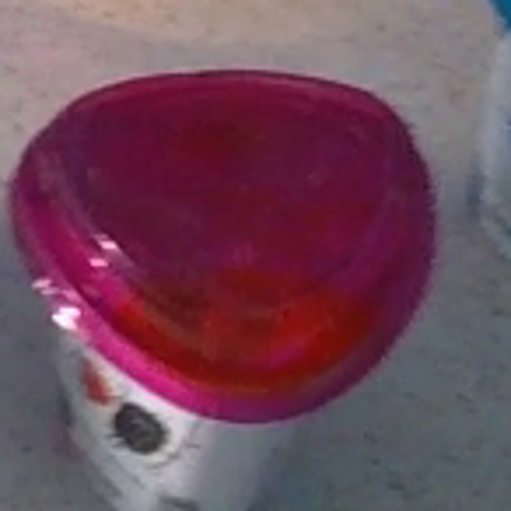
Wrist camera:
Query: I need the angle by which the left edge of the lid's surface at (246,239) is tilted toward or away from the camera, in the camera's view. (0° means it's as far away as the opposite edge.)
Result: toward by 12°
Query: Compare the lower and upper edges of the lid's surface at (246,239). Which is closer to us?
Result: lower
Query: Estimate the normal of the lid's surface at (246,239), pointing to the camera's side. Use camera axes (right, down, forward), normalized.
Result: [0.18, -0.54, -0.82]
